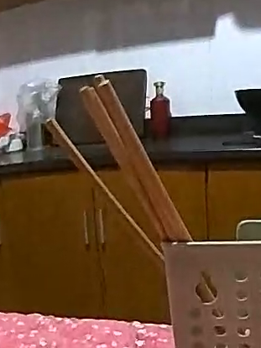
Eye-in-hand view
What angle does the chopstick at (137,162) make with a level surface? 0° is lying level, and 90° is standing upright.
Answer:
63 deg.
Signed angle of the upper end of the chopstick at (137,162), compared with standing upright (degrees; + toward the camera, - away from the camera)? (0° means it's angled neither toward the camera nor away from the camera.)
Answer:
7
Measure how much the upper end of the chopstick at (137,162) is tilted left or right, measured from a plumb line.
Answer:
26 deg left.
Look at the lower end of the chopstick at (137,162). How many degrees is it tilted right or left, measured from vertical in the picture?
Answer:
29 deg right.
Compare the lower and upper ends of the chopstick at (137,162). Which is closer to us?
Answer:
The upper end.
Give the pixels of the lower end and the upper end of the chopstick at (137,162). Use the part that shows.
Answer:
(184,244) and (93,79)
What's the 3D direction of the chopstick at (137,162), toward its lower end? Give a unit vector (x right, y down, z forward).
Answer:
(0.50, 0.85, 0.18)
